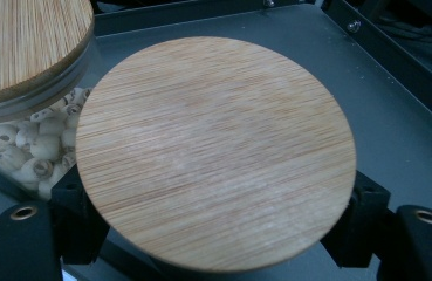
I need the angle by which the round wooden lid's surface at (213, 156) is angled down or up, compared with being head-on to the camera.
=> Up by 27 degrees
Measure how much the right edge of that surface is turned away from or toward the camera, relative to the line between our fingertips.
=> 0 degrees
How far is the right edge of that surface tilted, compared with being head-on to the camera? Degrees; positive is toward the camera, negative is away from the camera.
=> -7
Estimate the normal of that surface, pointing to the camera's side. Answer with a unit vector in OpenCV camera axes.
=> x=0.12, y=-0.51, z=-0.85
